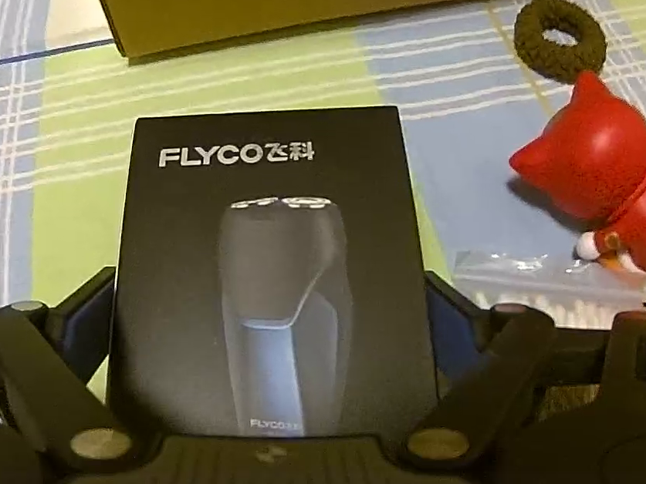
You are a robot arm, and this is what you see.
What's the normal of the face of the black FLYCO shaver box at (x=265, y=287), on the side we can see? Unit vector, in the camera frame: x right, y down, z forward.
[0.03, -0.39, -0.92]
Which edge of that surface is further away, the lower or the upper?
The upper edge
